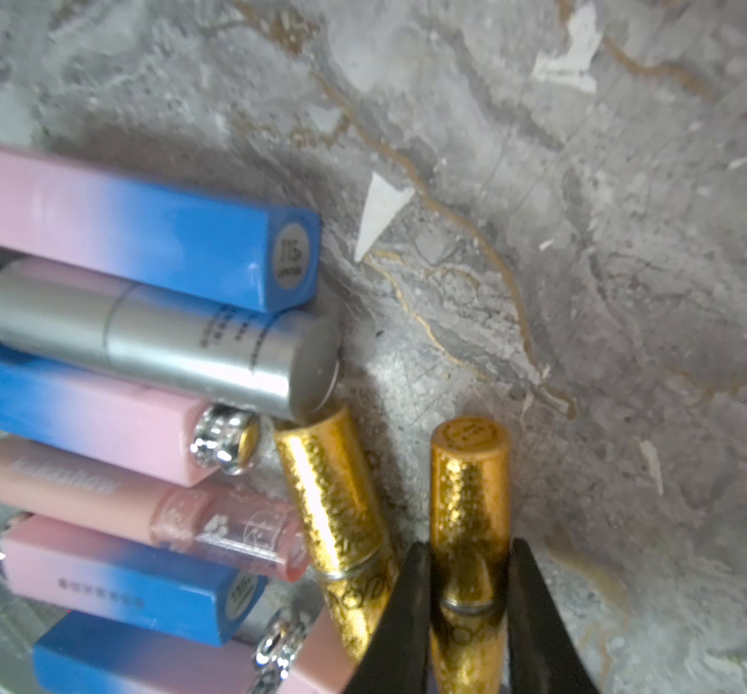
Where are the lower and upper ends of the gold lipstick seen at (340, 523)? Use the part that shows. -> (376, 650) and (309, 413)
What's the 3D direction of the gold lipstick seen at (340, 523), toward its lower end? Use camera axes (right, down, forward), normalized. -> (0.24, 0.96, 0.17)
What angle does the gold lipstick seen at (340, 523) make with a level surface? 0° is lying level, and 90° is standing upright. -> 1°
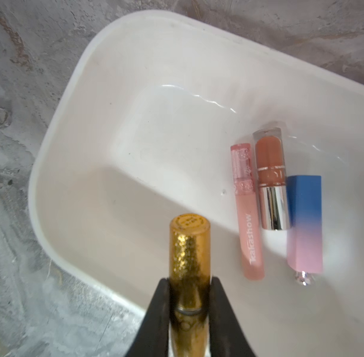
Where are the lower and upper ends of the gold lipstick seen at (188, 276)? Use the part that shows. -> (188, 356) and (188, 213)
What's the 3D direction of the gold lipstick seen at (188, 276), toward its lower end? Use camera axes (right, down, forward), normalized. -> (0.01, 0.99, 0.12)
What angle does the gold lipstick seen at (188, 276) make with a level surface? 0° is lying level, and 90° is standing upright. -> 10°
